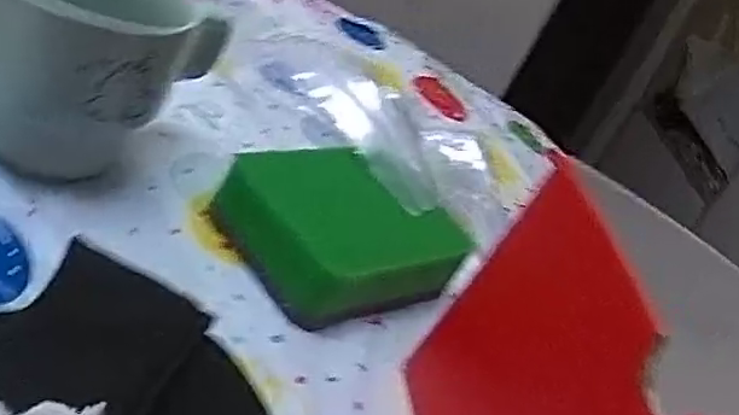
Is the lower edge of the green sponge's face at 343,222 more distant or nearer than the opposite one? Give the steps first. Normal (right, down, forward): [0.51, -0.72, -0.47]
Result: Nearer.
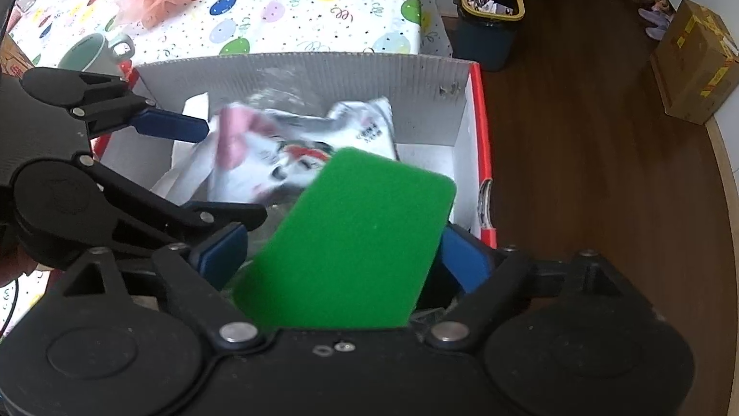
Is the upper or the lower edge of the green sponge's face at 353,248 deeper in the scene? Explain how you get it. Normal (right, down, forward): [0.04, -0.49, -0.87]
Result: Upper.
